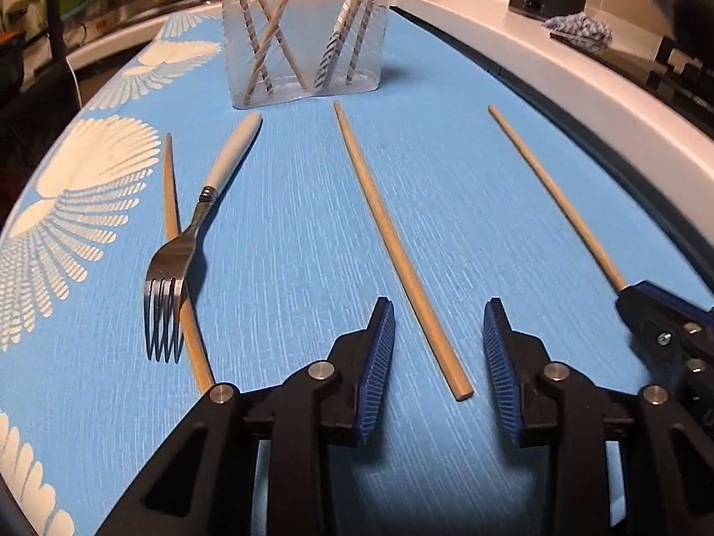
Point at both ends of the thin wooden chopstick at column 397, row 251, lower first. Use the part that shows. column 466, row 398 and column 335, row 101
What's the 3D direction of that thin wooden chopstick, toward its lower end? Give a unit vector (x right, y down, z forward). x=0.24, y=0.75, z=-0.62
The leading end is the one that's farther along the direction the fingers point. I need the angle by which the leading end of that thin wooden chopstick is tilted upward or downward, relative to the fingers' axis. up by 31 degrees
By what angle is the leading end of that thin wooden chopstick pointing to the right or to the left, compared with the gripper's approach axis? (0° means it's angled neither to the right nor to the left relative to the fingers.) left by 27 degrees
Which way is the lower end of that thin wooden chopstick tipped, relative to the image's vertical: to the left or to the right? right
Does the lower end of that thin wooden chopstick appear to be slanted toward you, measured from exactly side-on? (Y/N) Y
